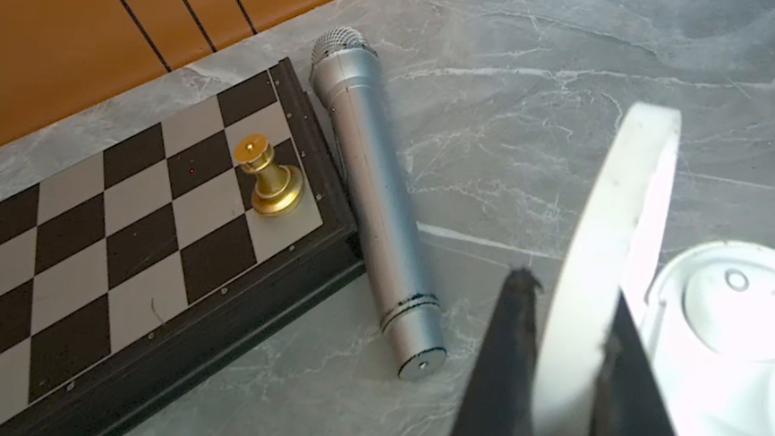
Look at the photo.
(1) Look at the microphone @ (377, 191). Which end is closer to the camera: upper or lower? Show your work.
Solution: Ends: upper (335, 28); lower (424, 376)
Axis, lower to upper (right, down, forward): [-0.27, -0.80, 0.54]
Result: The lower end.
